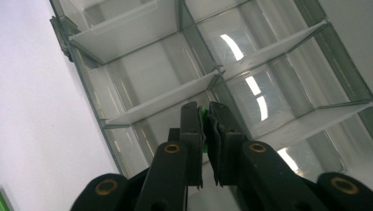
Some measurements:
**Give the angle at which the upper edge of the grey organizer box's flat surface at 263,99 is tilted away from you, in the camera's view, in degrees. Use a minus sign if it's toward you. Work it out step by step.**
Normal (right, down, forward): (0.00, -0.09, -1.00)
Result: 7

